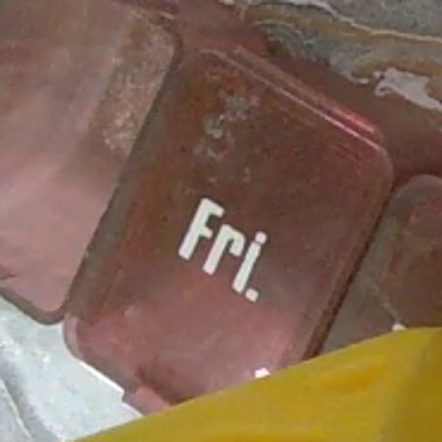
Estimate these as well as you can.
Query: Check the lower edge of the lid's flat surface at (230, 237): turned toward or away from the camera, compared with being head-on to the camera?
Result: Away.
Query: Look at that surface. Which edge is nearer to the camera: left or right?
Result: Right.
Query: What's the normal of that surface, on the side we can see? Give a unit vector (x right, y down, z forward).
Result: (-0.53, 0.13, -0.84)
